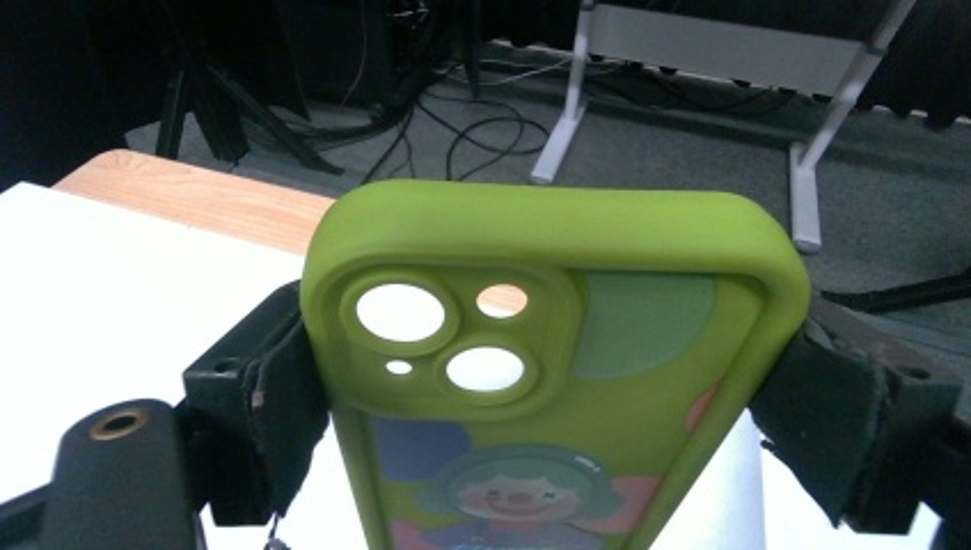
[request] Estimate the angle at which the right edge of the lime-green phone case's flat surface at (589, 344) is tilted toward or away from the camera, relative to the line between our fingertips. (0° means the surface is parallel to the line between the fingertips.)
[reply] 0°.
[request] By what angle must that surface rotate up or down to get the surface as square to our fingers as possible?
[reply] Turn it up by 20°.
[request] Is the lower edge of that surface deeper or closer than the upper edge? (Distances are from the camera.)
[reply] Deeper.
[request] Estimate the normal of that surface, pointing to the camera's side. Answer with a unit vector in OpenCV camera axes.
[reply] x=0.01, y=0.61, z=-0.79
